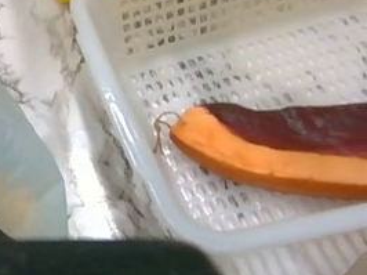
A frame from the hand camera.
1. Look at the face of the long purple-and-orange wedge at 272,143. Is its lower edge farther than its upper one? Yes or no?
No.
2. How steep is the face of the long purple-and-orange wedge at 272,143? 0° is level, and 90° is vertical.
8°.
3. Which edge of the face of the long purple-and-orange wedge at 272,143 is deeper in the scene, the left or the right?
Right.
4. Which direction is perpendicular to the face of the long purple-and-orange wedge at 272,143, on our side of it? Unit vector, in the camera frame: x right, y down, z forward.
x=0.12, y=-0.63, z=-0.77
